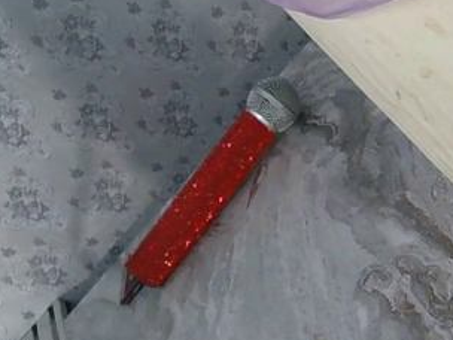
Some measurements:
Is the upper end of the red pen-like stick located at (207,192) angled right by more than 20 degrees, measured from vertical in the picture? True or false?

True.

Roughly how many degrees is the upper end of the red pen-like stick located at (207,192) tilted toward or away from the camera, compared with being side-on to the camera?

Toward the camera by 9 degrees.

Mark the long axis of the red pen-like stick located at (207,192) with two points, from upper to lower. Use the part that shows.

(288,83) and (125,305)

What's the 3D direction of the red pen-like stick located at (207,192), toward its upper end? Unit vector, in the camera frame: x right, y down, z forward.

(0.59, -0.80, -0.09)

